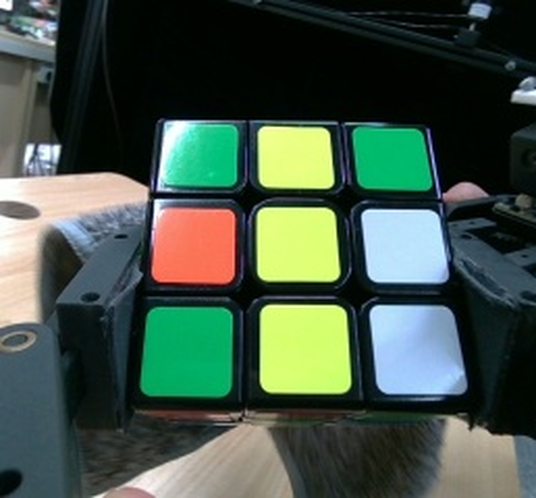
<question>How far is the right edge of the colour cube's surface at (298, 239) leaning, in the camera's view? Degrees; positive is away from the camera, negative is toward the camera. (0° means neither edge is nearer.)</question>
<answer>5</answer>
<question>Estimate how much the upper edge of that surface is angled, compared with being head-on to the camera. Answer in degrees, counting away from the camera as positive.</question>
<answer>24</answer>
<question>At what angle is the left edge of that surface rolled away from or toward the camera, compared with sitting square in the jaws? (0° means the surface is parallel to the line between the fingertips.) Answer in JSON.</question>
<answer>{"direction": "away", "degrees": 2}</answer>
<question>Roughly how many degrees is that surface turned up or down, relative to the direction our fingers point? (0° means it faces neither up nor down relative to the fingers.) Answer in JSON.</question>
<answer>{"direction": "up", "degrees": 41}</answer>
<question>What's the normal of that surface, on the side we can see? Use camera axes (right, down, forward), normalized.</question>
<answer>(0.03, -0.39, -0.92)</answer>
